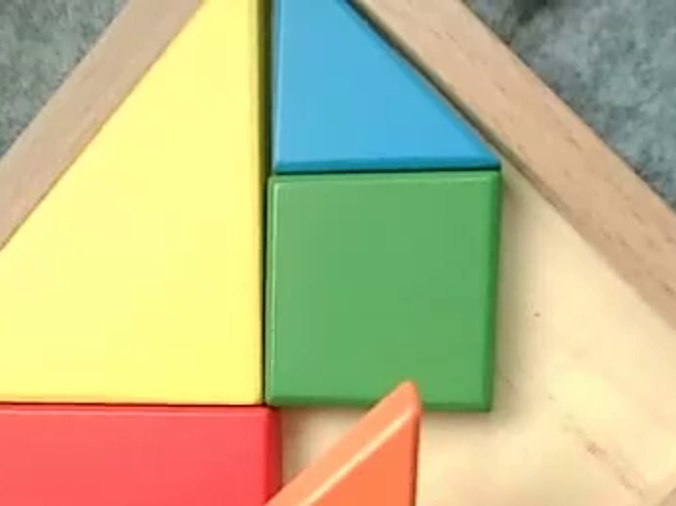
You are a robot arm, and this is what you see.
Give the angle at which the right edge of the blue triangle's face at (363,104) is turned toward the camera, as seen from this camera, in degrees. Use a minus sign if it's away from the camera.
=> 7
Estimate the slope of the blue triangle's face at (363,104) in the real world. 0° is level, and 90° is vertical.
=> 2 degrees
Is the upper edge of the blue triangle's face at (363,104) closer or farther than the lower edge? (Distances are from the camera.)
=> Farther
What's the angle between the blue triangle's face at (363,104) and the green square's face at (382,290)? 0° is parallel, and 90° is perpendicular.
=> 2 degrees
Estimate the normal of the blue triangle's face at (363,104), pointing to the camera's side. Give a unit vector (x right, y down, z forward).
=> x=-0.13, y=-0.15, z=-0.98
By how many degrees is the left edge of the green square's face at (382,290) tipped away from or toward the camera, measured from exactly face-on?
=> Away by 5 degrees
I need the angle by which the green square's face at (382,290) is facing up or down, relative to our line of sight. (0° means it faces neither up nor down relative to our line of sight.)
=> Up by 5 degrees
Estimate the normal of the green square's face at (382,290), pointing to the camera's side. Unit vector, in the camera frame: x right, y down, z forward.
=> x=-0.14, y=-0.12, z=-0.98
